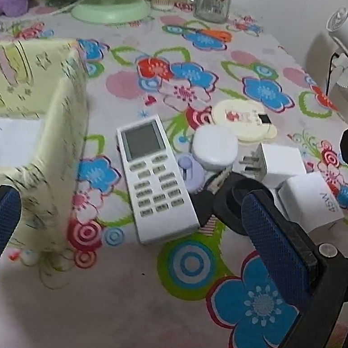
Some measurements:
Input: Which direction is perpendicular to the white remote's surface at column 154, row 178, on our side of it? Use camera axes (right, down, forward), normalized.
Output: (-0.15, -0.54, -0.83)
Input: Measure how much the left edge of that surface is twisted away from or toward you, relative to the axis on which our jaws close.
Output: 16° away.
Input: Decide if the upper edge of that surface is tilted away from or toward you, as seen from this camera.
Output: Away.
